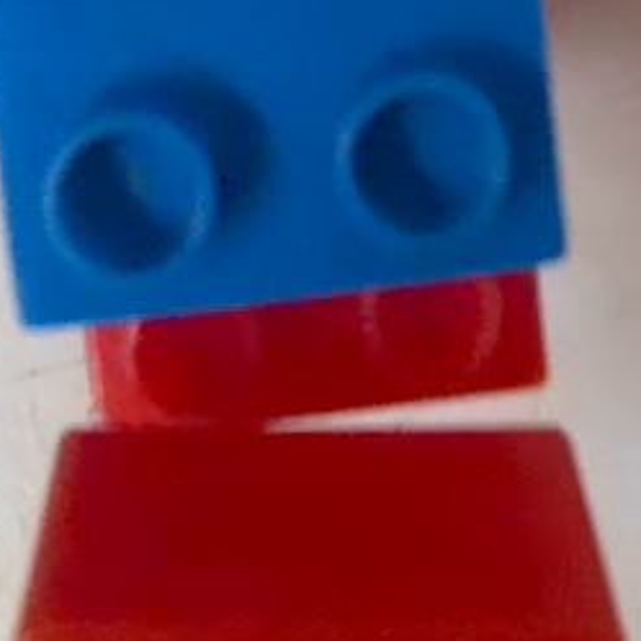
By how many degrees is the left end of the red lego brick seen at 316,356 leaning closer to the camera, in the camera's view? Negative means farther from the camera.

-1

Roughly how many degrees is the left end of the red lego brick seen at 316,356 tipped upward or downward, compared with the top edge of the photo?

6 degrees downward.

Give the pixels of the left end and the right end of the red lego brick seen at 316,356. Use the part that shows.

88,381 and 544,331

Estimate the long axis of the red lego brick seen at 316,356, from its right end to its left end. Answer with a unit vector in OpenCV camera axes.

[-0.99, 0.10, 0.02]

